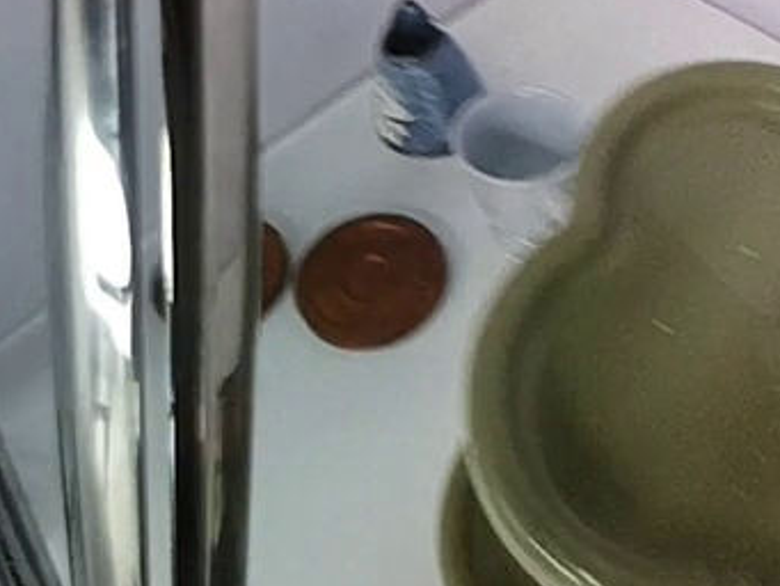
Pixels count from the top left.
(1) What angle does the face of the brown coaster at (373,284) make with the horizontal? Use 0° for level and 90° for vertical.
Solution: 3 deg
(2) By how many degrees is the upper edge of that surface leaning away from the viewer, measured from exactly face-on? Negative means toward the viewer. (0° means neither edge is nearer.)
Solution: 35
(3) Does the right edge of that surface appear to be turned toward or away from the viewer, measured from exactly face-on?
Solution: Toward the viewer
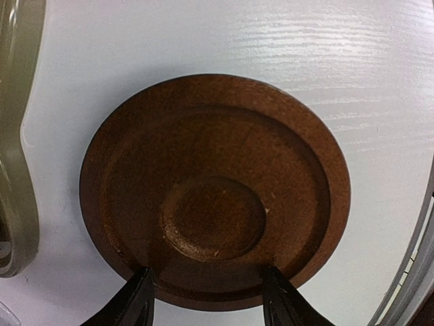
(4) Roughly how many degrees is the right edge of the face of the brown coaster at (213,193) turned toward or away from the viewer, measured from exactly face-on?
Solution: 3 deg toward the viewer
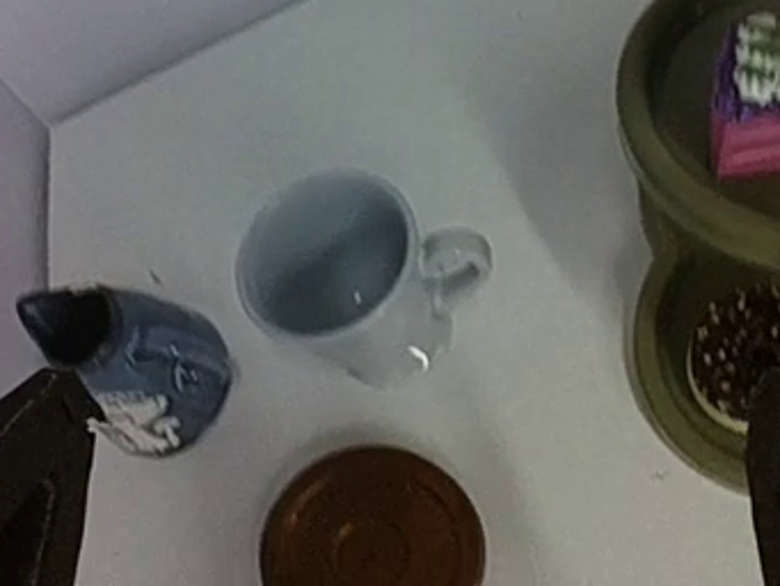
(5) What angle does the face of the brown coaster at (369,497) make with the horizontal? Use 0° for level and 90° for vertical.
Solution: 3 deg
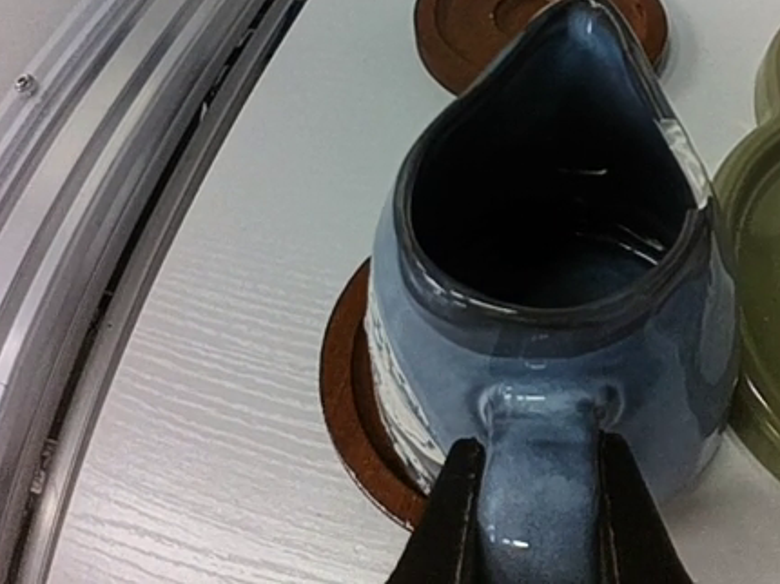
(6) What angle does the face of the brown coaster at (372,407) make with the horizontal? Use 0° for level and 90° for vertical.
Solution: 8 deg
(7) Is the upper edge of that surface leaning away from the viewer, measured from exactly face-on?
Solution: Yes
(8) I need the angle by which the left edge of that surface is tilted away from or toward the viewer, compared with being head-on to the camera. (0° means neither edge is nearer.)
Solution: 5 deg away from the viewer
